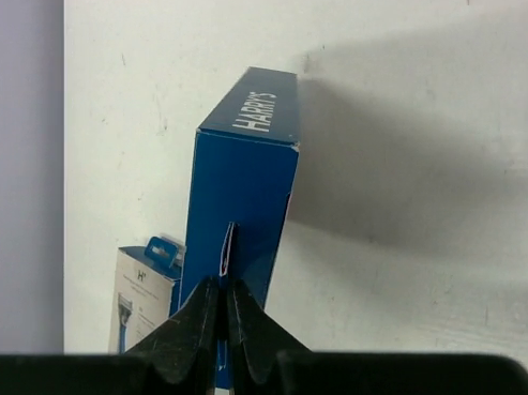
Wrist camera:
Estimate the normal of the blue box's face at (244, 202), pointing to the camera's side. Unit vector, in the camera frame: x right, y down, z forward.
(-0.05, 0.33, -0.94)

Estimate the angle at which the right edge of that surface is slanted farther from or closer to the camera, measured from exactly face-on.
Closer to the camera by 6°

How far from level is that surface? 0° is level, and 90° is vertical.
44°

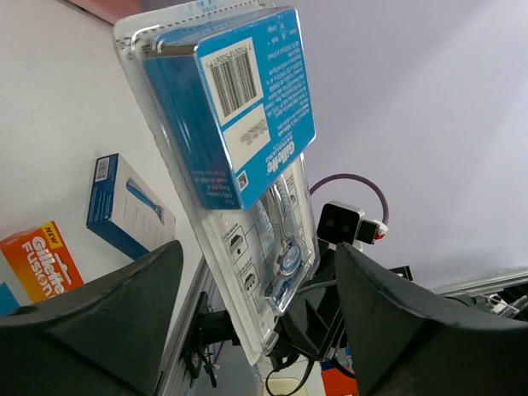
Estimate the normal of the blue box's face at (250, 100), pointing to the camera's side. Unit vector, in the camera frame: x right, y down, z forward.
(0.84, 0.13, -0.53)

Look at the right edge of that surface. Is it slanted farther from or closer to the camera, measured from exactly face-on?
Farther from the camera

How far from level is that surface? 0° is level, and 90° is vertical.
34°

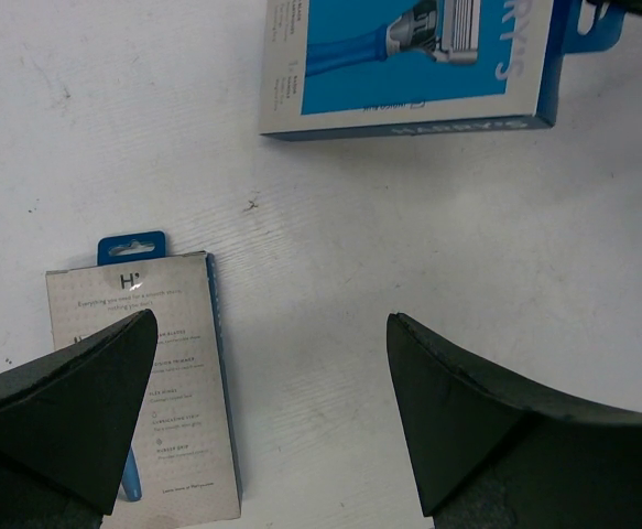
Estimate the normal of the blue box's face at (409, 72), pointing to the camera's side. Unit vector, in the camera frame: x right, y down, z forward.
(-0.66, -0.04, -0.75)

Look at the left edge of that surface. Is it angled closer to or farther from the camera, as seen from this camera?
Farther from the camera

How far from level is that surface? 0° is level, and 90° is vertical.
49°

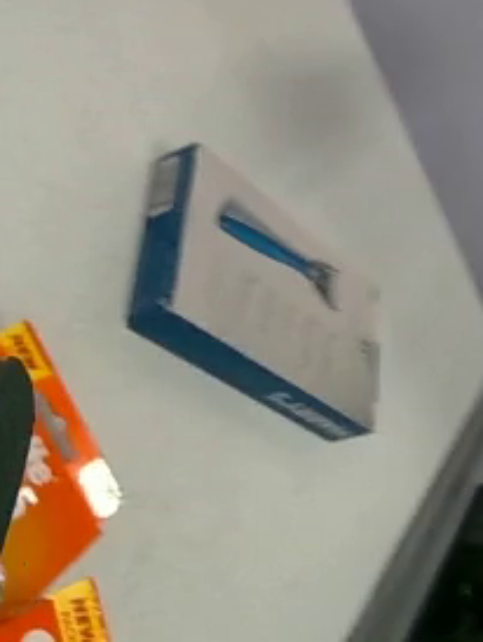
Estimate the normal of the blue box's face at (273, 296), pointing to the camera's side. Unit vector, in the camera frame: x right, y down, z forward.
(0.76, -0.23, -0.60)

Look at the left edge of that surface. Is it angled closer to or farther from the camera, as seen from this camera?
Closer to the camera

